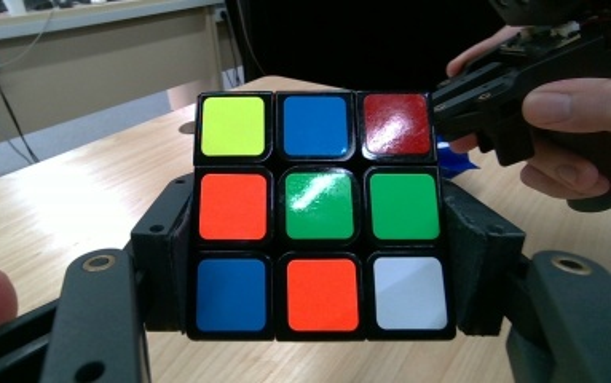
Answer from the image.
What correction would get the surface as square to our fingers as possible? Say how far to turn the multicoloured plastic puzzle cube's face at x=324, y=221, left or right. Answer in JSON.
{"turn": "right", "degrees": 2}

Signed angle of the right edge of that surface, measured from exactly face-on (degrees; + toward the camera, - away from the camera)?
-7

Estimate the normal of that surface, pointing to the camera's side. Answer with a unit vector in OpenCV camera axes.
[0.07, -0.18, -0.98]

